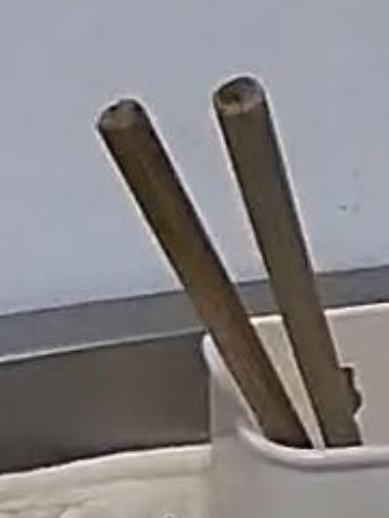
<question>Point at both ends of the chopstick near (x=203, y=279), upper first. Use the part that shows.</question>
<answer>(x=113, y=102) and (x=296, y=454)</answer>
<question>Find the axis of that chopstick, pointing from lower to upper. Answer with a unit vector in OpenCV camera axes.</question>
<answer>(-0.33, -0.63, -0.70)</answer>
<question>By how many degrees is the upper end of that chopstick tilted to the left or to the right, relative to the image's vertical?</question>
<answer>left by 27 deg</answer>
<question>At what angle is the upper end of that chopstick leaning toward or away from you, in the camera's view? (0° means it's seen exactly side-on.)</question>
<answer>toward by 47 deg</answer>
